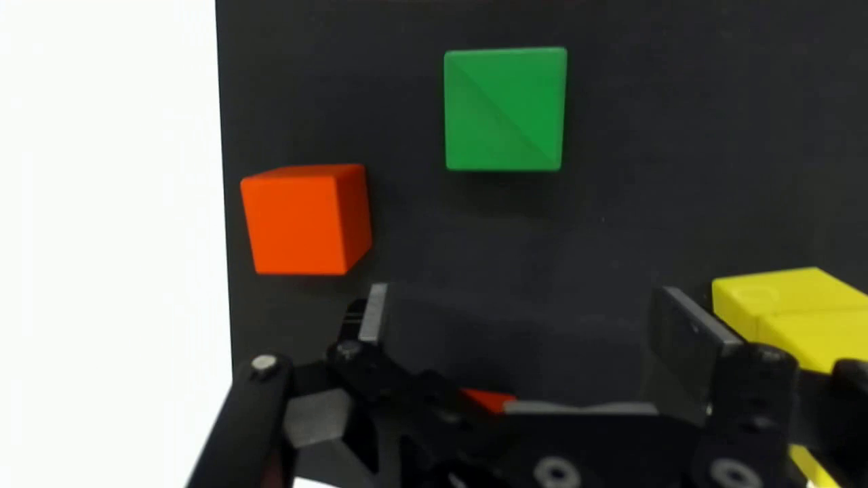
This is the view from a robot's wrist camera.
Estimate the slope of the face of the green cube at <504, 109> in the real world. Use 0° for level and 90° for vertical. 1 degree
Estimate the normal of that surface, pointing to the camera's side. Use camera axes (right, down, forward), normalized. x=-0.17, y=0.31, z=-0.94
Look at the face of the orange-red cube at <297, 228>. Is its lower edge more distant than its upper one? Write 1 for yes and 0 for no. 1
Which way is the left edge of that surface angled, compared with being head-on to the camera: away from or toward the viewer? Away
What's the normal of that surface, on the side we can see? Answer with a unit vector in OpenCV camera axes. x=-0.14, y=0.31, z=-0.94
